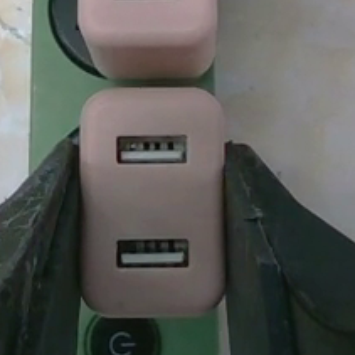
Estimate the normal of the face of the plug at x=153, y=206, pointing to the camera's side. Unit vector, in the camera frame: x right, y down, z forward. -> x=0.03, y=0.03, z=-1.00
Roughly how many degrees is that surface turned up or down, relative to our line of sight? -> down by 4°
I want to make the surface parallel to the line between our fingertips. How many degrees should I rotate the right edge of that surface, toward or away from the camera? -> turn it toward the camera by 1°
